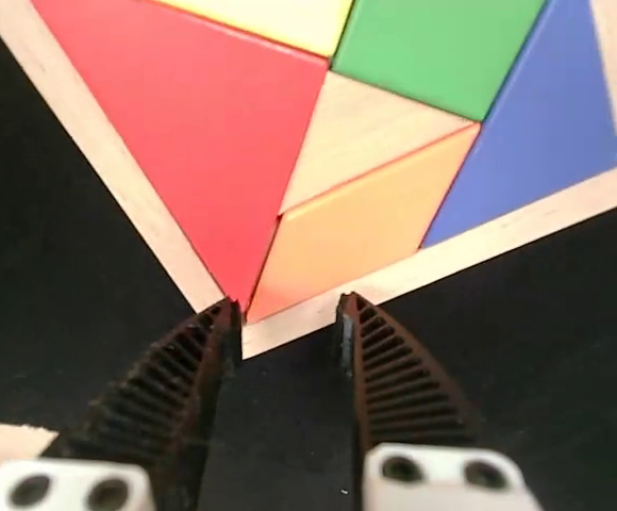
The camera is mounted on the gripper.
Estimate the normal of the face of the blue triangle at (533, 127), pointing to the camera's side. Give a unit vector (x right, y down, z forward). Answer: x=0.07, y=0.48, z=-0.88
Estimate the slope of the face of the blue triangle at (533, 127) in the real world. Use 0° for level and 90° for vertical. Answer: 1 deg.
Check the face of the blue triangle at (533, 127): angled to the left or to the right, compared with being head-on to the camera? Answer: To the right.
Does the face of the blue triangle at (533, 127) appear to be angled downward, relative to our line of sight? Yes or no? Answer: Yes.
